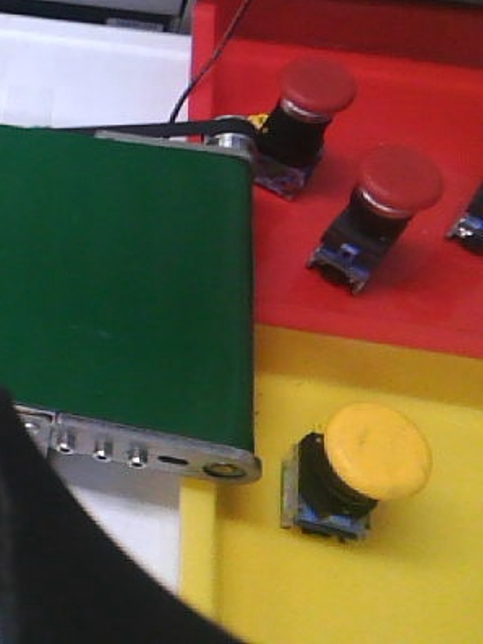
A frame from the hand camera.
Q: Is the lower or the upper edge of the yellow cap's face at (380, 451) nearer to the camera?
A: Lower
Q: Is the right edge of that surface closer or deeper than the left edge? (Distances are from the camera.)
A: Deeper
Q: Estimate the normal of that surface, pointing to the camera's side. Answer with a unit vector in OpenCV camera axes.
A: [0.25, -0.45, -0.86]
